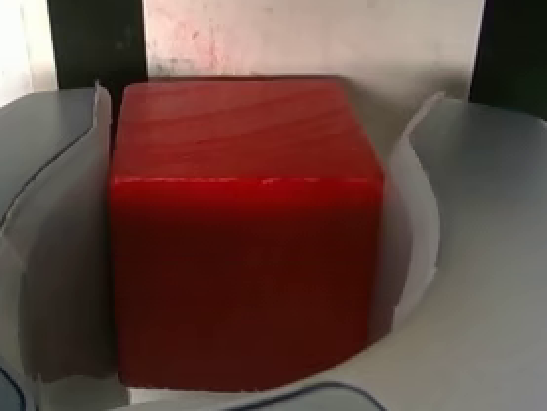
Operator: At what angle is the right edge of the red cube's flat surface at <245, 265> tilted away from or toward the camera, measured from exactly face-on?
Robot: 3 deg away
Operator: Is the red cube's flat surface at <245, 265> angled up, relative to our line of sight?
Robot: no
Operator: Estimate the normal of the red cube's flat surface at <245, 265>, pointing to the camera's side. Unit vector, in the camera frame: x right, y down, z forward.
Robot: [0.08, 0.43, -0.90]
